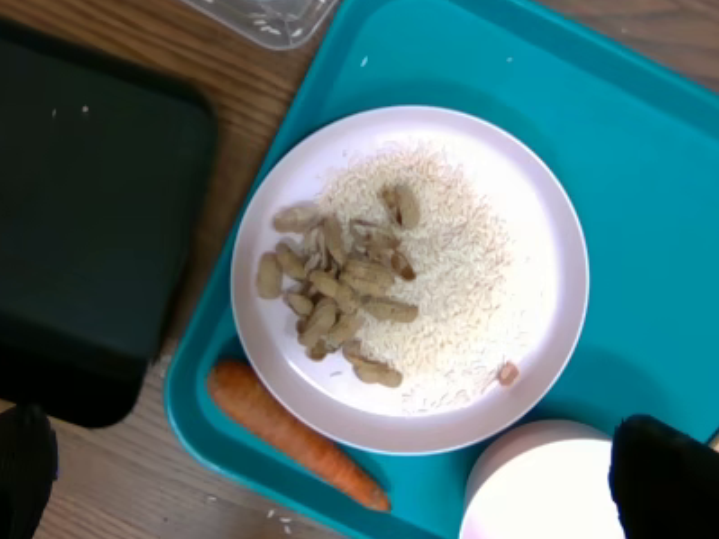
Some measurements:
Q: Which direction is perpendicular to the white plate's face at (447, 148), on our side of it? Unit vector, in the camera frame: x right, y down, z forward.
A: [0.02, 0.23, -0.97]
